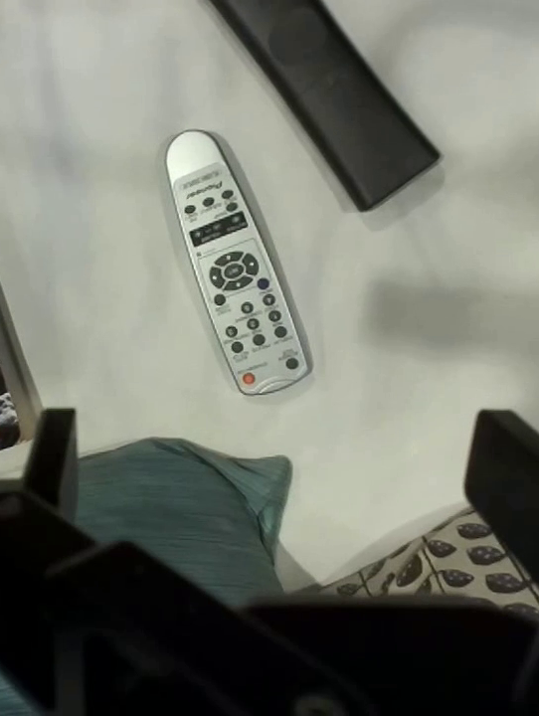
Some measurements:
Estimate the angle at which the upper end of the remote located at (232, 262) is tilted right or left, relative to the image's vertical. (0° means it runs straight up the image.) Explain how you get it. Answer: Ends: upper (187, 130); lower (276, 390)
Result: 19 degrees left.
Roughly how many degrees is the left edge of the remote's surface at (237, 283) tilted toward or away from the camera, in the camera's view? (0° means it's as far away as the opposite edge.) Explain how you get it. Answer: Normal (right, down, forward): [-0.03, 0.15, -0.99]
Result: 4 degrees away from the camera.
